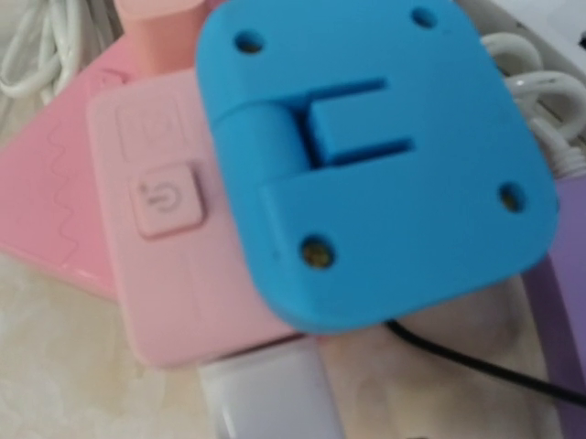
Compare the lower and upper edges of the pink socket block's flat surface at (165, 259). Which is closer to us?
the lower edge

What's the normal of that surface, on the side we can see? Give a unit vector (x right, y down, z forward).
x=0.04, y=-0.30, z=-0.95

